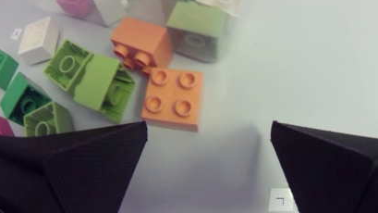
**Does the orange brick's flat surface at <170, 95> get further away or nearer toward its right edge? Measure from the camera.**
Nearer

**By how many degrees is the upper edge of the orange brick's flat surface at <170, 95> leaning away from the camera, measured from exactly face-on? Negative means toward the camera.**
18

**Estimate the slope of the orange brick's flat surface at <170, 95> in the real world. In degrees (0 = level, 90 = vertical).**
3 degrees

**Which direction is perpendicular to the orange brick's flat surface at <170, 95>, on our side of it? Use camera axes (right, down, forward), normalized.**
x=-0.10, y=-0.26, z=-0.96

